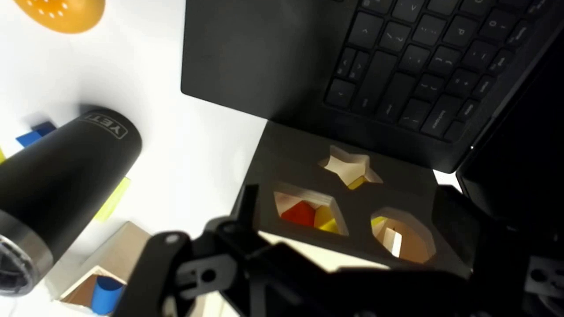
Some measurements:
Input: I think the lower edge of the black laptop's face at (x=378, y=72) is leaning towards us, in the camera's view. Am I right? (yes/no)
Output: No.
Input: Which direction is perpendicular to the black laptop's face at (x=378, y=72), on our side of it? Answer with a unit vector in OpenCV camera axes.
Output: (-0.17, 0.56, -0.81)
